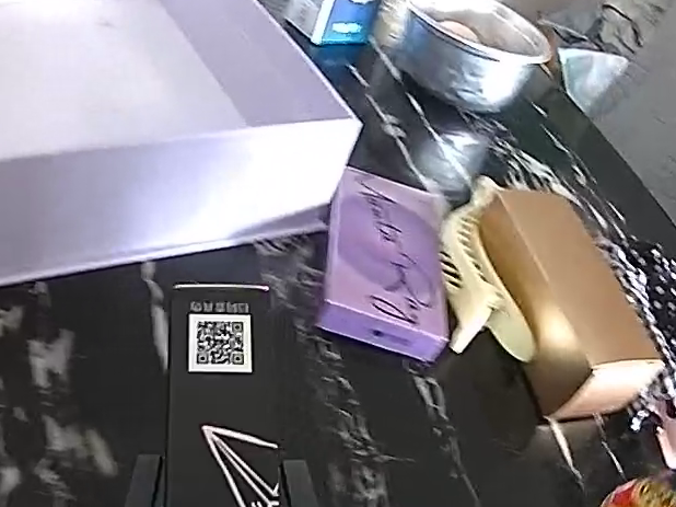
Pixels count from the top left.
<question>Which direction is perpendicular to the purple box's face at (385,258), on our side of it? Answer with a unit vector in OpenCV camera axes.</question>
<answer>(0.35, -0.67, -0.66)</answer>
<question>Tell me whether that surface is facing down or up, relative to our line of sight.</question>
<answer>Up</answer>
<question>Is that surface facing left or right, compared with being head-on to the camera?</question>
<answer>Right</answer>
